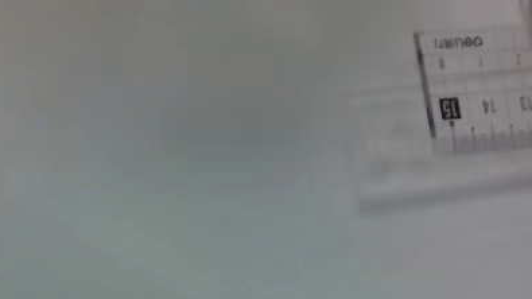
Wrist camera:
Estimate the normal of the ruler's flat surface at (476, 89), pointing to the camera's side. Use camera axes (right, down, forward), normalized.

[0.33, -0.32, -0.89]

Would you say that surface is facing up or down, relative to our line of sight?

Up.

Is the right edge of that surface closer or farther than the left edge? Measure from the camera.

Farther.

